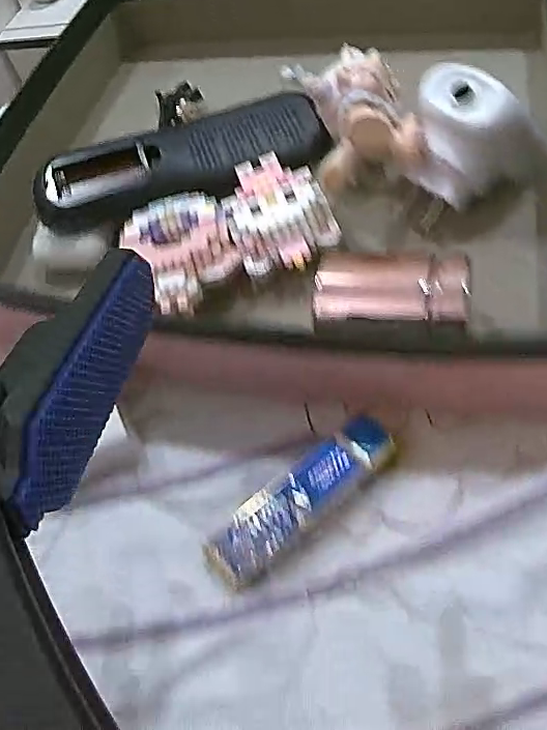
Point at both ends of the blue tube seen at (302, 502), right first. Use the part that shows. (386, 429) and (214, 570)
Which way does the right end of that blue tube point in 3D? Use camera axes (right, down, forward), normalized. x=0.76, y=-0.64, z=0.09
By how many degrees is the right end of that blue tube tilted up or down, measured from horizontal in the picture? Up by 39 degrees.
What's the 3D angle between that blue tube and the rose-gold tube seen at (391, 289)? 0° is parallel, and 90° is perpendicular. 51 degrees.
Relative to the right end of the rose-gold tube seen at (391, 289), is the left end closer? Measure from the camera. Nope.
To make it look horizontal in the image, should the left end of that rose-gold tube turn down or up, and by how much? Turn it down by 1 degree.
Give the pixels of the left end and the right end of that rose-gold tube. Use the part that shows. (311, 286) and (471, 290)
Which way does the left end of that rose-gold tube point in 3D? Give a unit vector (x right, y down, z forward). x=-0.94, y=-0.09, z=0.33
